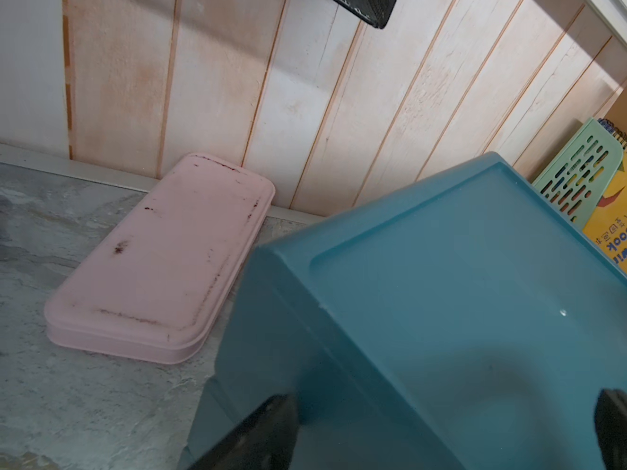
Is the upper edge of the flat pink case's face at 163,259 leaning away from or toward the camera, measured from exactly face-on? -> away
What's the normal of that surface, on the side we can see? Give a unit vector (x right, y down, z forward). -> x=0.29, y=-0.64, z=-0.71
